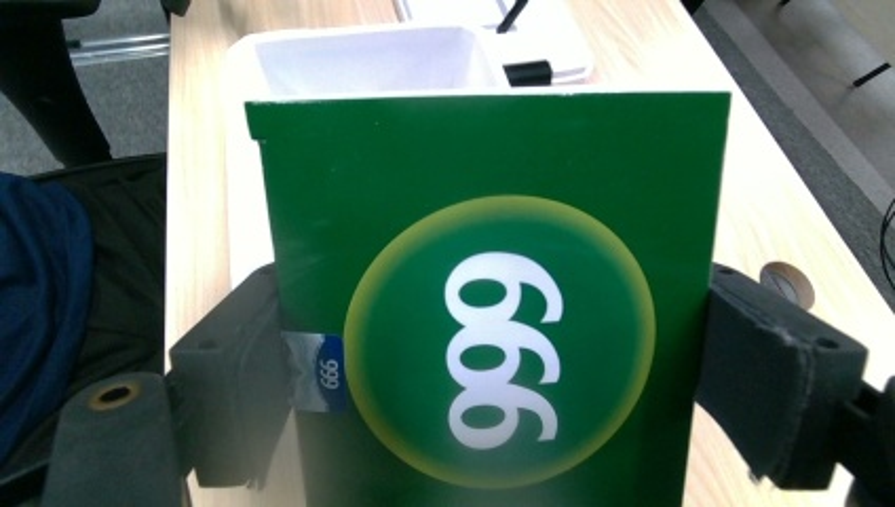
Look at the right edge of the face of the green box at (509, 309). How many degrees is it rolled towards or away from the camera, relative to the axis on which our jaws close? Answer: 0°.
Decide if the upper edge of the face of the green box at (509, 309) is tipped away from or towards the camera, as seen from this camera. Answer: Towards the camera.
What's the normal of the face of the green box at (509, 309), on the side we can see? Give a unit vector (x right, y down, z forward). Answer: (0.01, 0.26, -0.97)
